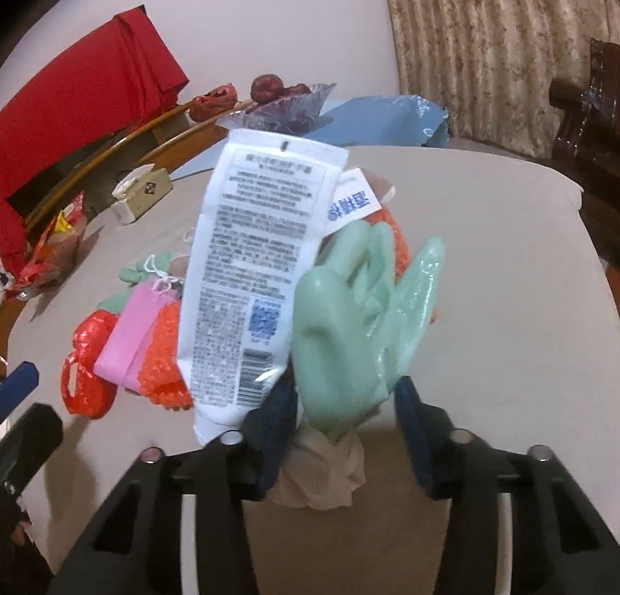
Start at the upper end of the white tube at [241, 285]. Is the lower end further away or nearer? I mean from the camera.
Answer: further away
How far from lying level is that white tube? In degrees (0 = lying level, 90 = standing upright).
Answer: 46°
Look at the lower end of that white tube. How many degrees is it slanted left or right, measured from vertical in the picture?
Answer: left by 12°
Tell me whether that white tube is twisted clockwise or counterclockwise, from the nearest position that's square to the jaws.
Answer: clockwise
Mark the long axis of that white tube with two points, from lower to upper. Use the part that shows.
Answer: [219, 447] and [288, 129]
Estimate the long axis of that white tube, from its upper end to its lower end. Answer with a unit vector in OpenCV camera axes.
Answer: x=-0.27, y=0.93, z=0.26
